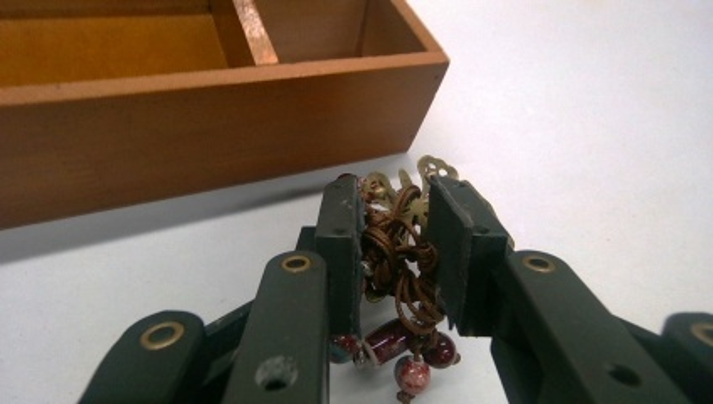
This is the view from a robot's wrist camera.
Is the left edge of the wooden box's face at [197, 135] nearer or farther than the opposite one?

Nearer.

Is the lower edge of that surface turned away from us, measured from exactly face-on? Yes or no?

Yes.

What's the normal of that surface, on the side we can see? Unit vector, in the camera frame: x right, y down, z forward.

(0.36, 0.81, -0.46)

